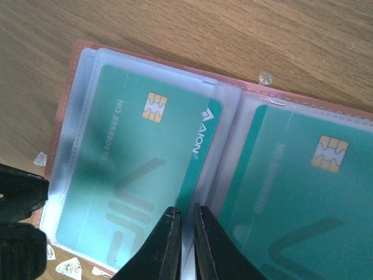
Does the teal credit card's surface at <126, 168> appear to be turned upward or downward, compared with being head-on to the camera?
Downward

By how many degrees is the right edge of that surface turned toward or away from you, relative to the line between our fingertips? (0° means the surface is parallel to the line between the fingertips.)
Toward me by 12°

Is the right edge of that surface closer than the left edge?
Yes

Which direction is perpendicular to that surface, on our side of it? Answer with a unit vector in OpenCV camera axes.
x=-0.21, y=0.07, z=-0.97

